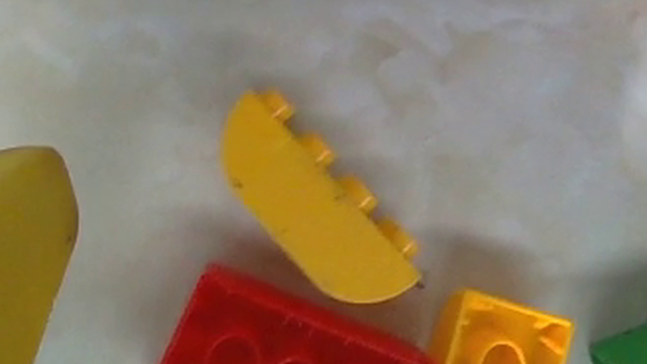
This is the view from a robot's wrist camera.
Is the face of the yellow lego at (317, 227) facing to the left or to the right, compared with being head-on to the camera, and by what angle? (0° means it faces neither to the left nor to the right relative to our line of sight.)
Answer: To the right by 4°.
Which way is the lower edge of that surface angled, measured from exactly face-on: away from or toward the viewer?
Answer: Away from the viewer.
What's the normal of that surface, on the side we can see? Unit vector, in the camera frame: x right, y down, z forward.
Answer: (0.07, 0.10, -0.99)
